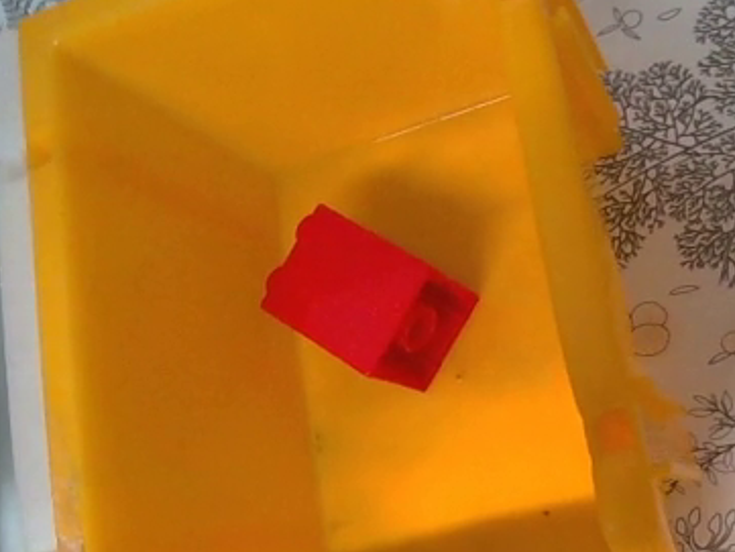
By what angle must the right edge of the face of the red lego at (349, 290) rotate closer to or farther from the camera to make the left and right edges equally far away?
turn it 32 degrees farther from the camera
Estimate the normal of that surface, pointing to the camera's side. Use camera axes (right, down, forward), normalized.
(-0.50, -0.25, -0.83)
